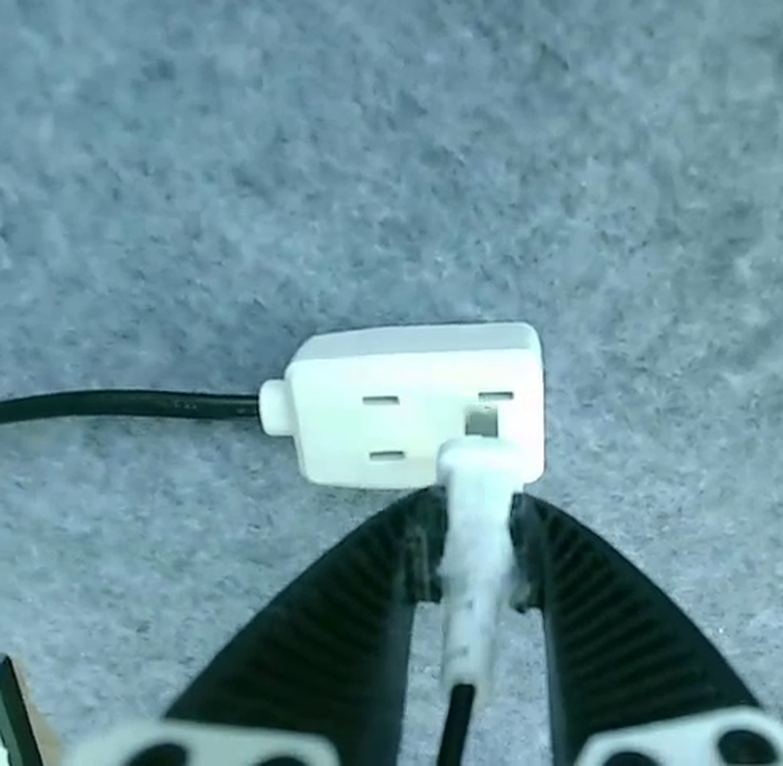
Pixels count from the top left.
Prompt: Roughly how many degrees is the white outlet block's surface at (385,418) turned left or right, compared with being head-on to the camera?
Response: 13° left

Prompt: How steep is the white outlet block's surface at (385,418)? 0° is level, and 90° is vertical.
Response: 3°

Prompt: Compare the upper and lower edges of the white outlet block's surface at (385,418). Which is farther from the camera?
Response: lower

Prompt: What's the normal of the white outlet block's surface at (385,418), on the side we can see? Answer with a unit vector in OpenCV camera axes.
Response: (-0.19, 0.41, -0.89)

